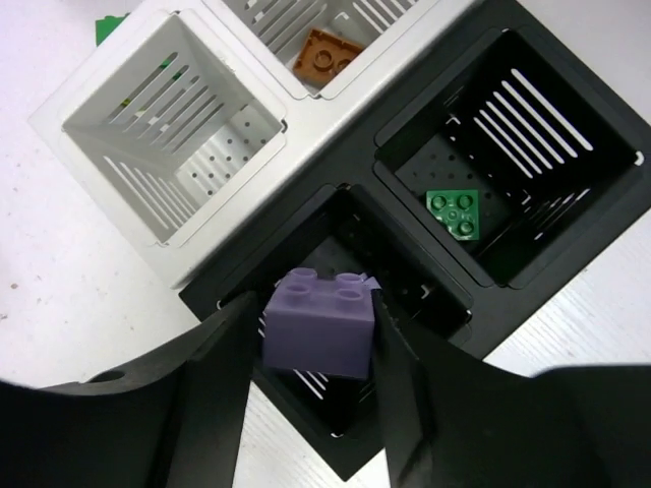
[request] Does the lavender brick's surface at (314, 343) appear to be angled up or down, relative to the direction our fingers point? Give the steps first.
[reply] Normal (right, down, forward): [-0.10, 0.24, -0.97]
Fingers: [0.00, -0.76, 0.65]
Result: up
